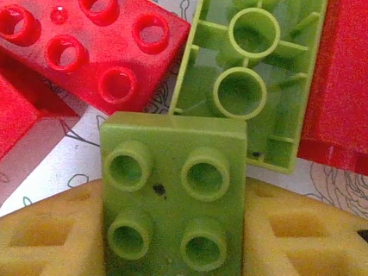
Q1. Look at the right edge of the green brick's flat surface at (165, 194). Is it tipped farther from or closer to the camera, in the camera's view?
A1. closer

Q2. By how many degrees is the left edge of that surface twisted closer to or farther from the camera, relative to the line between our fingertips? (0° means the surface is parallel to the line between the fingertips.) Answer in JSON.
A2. {"direction": "farther", "degrees": 7}

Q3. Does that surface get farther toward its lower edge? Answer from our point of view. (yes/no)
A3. yes

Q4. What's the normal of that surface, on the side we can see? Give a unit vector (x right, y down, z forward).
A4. (-0.07, 0.35, -0.93)

